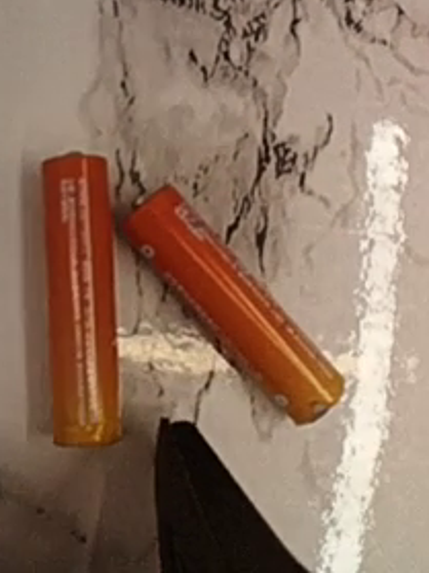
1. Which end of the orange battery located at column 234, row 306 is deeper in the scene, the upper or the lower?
Lower
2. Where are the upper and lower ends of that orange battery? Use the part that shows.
column 140, row 203 and column 328, row 409
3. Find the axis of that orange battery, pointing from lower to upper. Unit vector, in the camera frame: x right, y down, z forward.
[-0.67, -0.73, -0.14]
